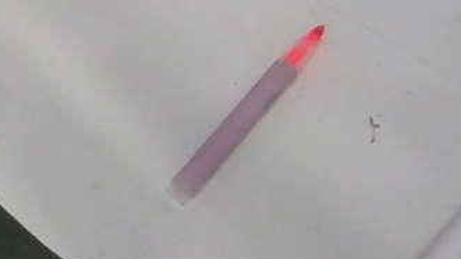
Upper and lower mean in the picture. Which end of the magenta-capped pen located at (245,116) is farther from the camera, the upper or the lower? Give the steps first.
Ends: upper (323,26); lower (173,198)
Axis, lower to upper (right, down, forward): [0.61, -0.76, 0.23]
Result: The upper end.

